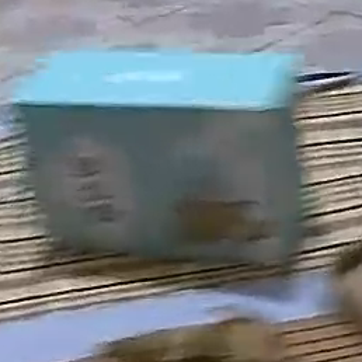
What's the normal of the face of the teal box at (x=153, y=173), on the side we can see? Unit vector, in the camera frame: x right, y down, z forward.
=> (-0.31, 0.49, -0.81)
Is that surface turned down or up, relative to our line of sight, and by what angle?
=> 31 deg down
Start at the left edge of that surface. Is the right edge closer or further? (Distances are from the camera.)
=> closer
